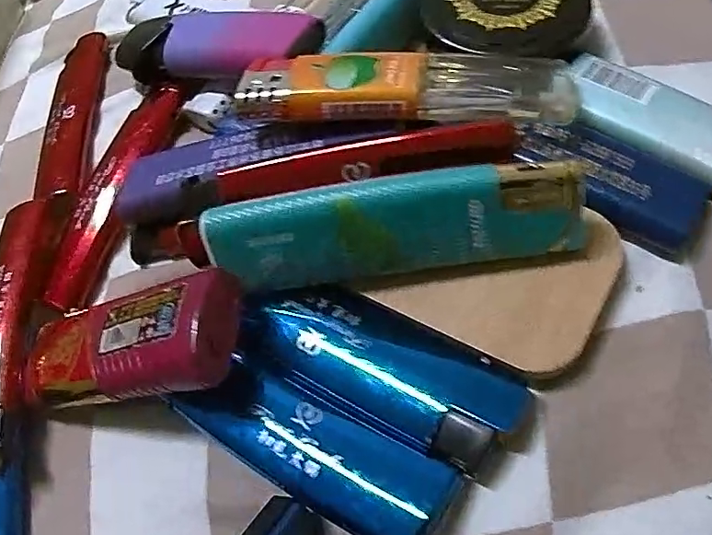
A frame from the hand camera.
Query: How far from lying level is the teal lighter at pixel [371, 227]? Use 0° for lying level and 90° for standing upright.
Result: 3 deg
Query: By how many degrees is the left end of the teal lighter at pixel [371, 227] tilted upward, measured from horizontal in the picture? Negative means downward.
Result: -7
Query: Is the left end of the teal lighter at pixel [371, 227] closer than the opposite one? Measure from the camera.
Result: No
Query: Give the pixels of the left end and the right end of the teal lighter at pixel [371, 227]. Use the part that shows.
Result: [161, 259] and [584, 209]
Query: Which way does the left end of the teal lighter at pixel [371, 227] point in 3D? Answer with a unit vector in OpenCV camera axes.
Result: (-0.98, 0.10, 0.19)
